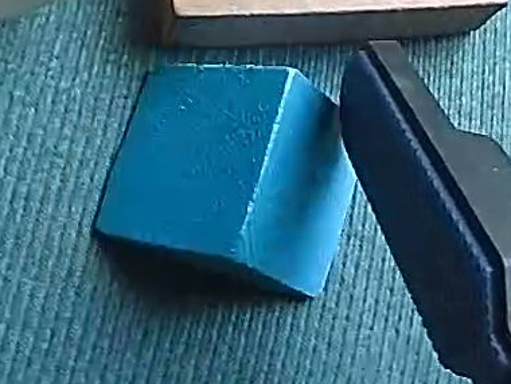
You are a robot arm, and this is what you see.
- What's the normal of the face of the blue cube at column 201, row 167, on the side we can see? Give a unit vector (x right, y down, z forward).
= x=-0.50, y=-0.23, z=-0.84
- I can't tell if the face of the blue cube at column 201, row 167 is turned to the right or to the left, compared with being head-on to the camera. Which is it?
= Left.
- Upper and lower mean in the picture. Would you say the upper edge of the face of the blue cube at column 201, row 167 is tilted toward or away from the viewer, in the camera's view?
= Away.
